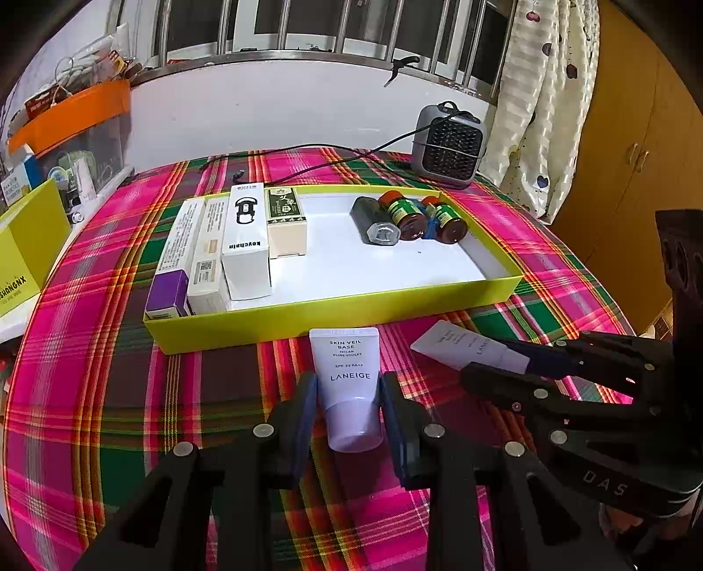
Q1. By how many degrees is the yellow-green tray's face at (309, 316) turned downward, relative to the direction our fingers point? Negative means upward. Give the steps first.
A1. Normal (right, down, forward): [0.29, 0.70, -0.65]
Fingers: [-0.02, -0.18, 0.98]
Result: 36

